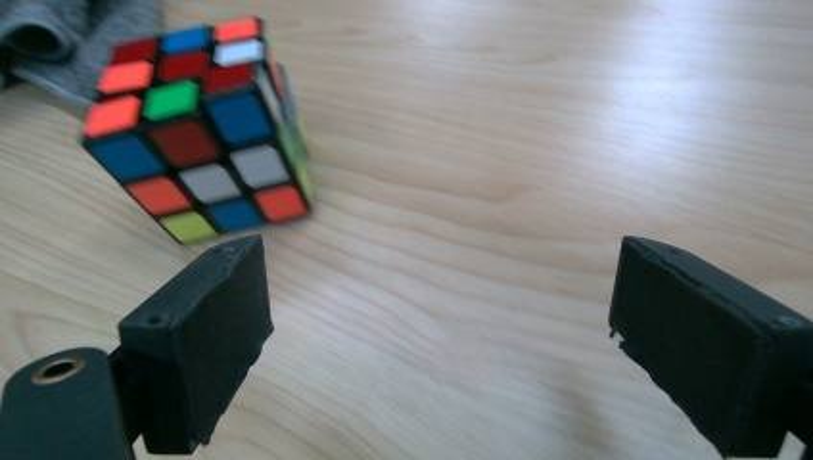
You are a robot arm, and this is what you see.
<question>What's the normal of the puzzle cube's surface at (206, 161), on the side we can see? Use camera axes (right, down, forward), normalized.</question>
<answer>x=0.25, y=0.76, z=-0.60</answer>
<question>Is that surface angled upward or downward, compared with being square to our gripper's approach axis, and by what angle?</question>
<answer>down by 33 deg</answer>
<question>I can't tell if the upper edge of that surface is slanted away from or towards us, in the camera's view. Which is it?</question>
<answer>towards</answer>
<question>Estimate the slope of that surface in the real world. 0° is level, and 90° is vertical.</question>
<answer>89 deg</answer>
